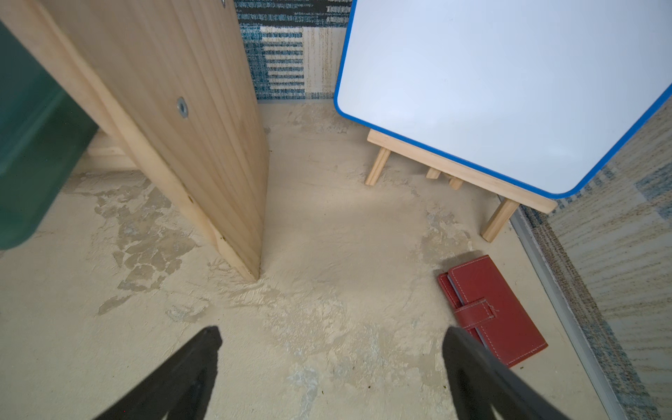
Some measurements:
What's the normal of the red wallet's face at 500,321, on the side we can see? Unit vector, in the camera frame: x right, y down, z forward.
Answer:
x=0.10, y=-0.52, z=-0.85
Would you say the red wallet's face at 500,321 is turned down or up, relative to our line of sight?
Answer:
up
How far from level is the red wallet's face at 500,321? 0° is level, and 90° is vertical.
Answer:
2 degrees
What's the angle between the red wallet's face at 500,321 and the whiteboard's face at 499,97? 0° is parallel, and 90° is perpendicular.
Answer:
69 degrees
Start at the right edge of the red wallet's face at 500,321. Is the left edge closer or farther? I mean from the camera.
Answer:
closer
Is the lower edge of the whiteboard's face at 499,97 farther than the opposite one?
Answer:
yes
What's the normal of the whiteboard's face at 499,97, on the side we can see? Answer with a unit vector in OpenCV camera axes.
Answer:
x=-0.38, y=0.51, z=-0.77
